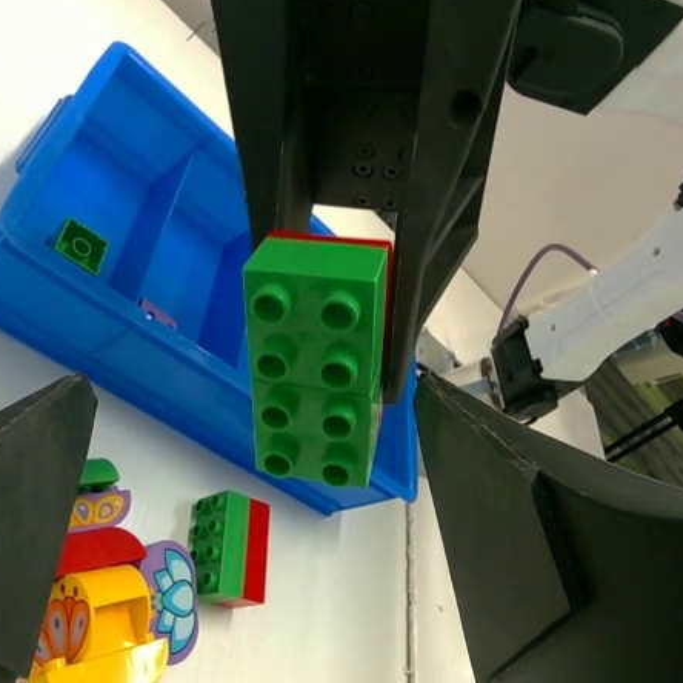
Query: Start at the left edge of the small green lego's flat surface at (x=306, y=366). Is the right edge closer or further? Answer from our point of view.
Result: Closer
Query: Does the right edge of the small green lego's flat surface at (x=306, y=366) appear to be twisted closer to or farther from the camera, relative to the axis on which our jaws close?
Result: Closer to the camera
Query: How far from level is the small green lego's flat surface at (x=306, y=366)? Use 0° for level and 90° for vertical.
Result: 77°
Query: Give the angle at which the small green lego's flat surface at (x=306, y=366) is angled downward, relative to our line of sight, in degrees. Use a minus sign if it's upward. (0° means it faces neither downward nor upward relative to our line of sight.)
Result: 32
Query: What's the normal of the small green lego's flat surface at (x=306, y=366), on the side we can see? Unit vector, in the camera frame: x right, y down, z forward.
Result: x=-0.08, y=0.48, z=-0.87
